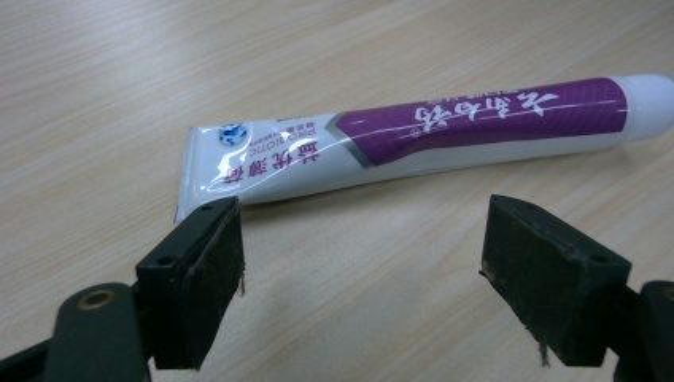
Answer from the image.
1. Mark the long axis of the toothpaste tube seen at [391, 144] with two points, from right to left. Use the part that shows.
[673, 105] and [168, 176]
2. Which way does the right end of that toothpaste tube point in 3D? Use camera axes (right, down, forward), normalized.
(0.99, -0.13, -0.05)
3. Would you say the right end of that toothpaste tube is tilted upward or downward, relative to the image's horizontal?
upward
